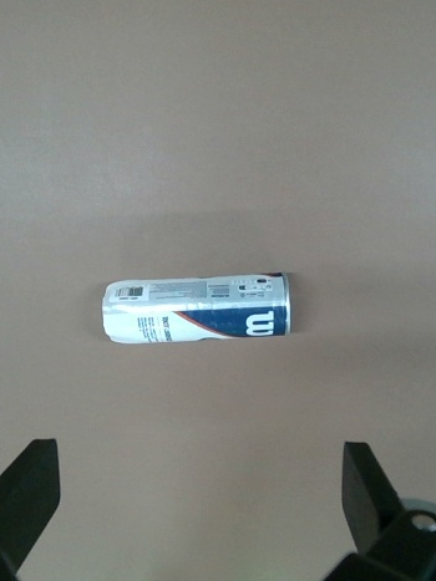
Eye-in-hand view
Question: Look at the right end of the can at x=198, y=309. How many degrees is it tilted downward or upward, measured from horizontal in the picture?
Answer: Upward by 4°.

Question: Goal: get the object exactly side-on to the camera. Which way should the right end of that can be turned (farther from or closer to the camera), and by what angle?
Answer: Turn it farther from the camera by 5°.

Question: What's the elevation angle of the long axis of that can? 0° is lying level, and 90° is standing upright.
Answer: 0°.

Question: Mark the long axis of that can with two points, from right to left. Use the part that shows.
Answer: x=290, y=303 and x=103, y=315

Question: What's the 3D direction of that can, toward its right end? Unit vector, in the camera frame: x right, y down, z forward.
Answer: (1.00, -0.06, -0.03)

